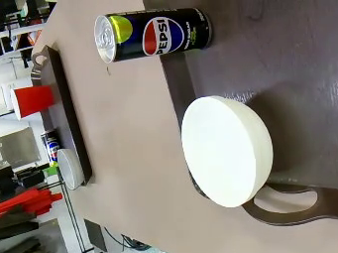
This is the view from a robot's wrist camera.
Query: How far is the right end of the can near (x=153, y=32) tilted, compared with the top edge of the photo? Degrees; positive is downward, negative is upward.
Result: -6
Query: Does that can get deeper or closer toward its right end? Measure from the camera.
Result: Deeper
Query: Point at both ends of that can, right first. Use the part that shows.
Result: (x=211, y=28) and (x=95, y=41)
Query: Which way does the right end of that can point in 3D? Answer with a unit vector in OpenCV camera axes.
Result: x=0.89, y=-0.20, z=0.41
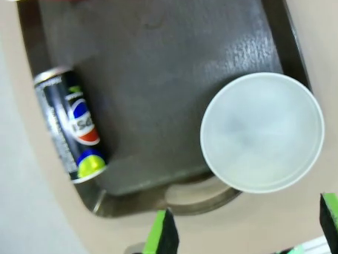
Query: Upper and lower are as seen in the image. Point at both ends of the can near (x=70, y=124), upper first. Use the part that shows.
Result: (x=51, y=69) and (x=93, y=177)
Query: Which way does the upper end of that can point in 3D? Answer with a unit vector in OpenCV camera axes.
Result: x=-0.35, y=-0.92, z=-0.18
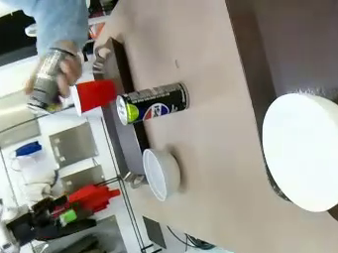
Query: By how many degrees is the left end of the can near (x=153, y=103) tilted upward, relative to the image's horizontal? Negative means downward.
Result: -13
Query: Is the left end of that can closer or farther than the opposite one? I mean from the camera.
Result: Closer
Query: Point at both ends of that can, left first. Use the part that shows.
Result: (x=117, y=112) and (x=188, y=96)
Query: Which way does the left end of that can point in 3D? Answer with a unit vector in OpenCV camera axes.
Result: x=-0.90, y=0.22, z=-0.37
